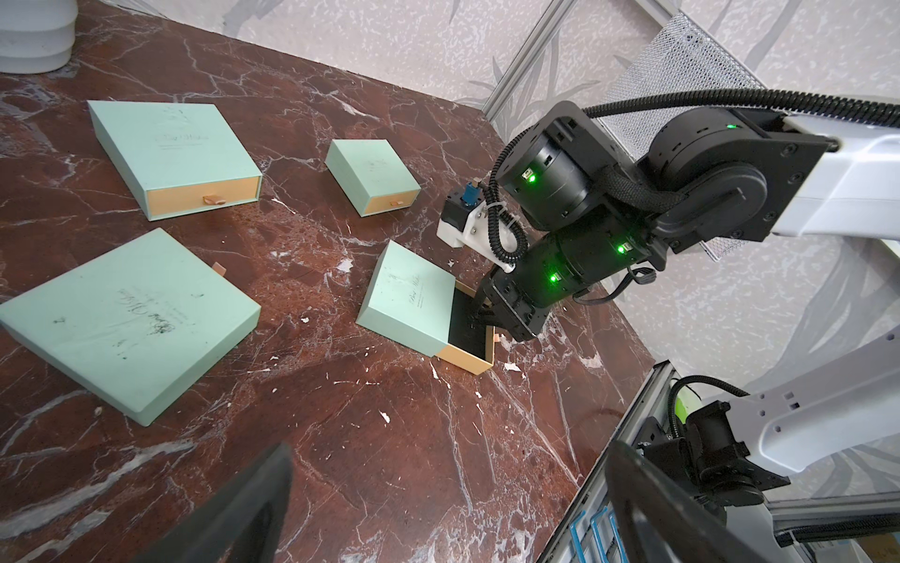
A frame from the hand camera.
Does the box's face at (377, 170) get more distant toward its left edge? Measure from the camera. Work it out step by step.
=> Normal (right, down, forward): [0.54, -0.52, -0.66]
Result: no
